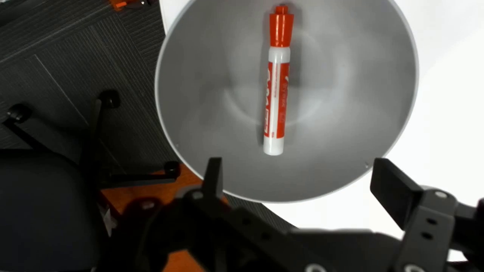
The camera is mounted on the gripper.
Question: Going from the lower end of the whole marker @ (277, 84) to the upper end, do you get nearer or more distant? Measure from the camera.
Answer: nearer

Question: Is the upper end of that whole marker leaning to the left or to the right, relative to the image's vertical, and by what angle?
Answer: right by 4°

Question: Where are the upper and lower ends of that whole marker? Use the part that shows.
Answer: (282, 5) and (272, 155)

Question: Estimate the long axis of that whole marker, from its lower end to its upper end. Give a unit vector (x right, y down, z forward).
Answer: x=0.01, y=-0.91, z=-0.42

